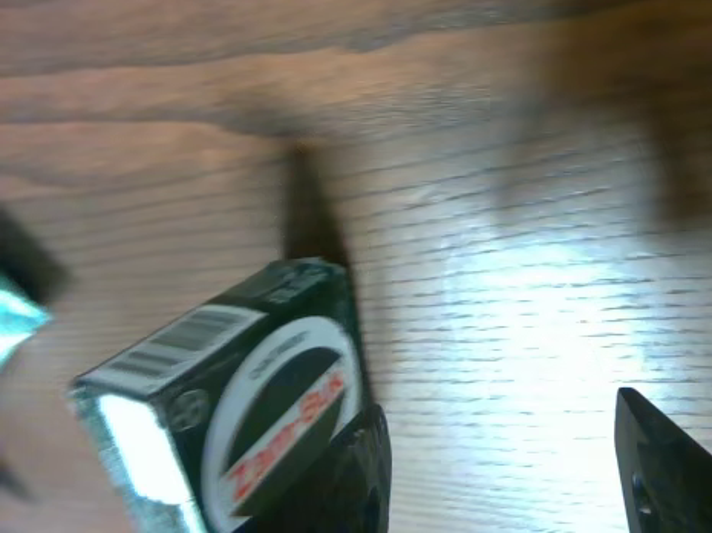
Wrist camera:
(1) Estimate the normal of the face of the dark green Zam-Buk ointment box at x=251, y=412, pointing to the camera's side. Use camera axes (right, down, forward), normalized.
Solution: (0.84, 0.06, -0.55)
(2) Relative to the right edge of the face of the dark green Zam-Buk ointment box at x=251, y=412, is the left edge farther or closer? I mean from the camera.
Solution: closer
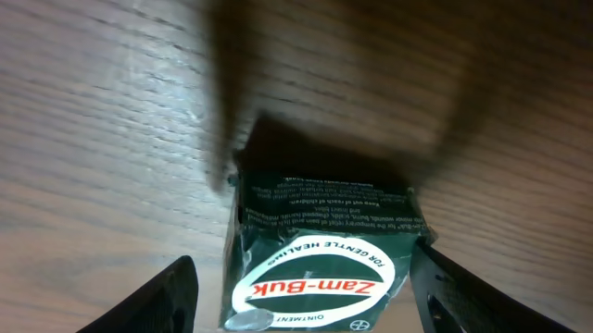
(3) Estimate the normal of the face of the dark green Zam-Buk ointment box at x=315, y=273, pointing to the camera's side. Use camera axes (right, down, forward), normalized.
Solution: (0.14, 0.51, -0.85)
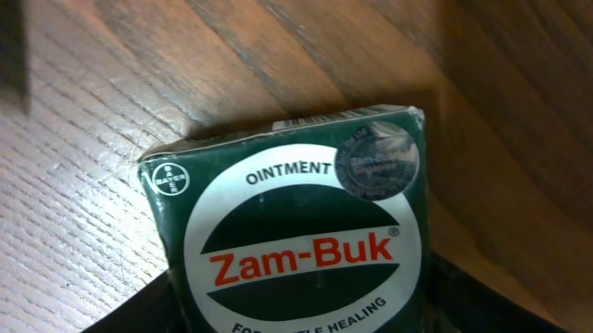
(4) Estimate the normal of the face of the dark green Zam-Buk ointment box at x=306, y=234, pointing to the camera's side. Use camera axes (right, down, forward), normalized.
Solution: (0.05, 0.16, -0.99)
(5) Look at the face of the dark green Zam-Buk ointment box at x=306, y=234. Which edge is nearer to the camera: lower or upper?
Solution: upper
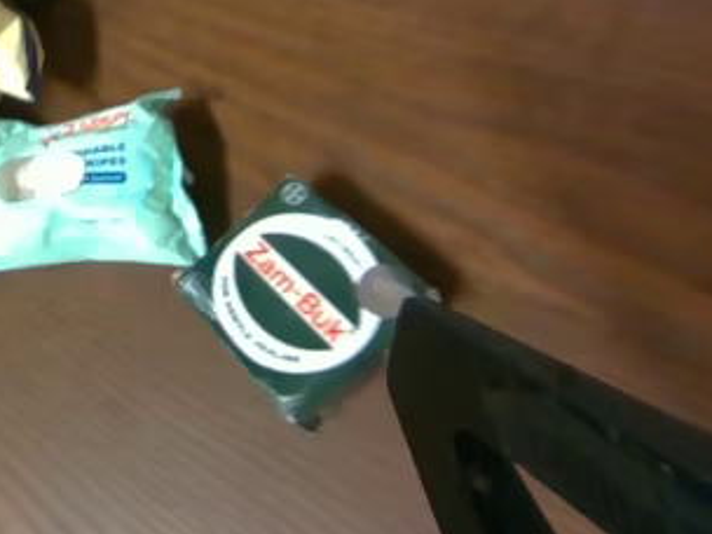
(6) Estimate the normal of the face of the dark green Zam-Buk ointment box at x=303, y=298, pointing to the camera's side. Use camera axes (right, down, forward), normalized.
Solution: (-0.12, -0.28, -0.95)
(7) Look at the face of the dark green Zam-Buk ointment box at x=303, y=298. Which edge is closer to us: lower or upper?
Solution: lower
